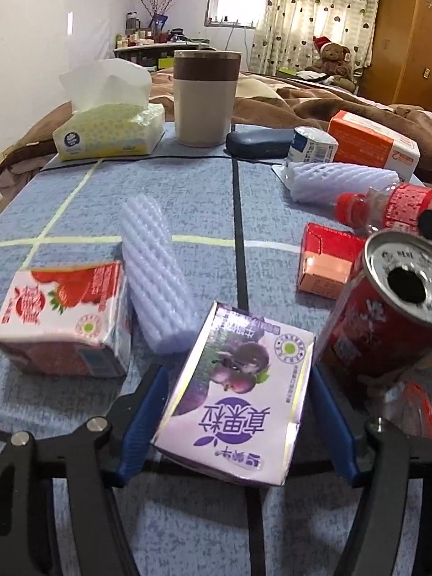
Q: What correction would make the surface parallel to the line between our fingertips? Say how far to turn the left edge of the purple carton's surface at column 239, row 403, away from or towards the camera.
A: turn it away from the camera by 8 degrees
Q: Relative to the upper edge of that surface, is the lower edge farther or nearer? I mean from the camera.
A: nearer
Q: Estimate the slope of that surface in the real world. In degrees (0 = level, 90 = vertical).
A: 3 degrees
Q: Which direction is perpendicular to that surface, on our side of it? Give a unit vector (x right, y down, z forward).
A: (0.09, -0.62, -0.78)
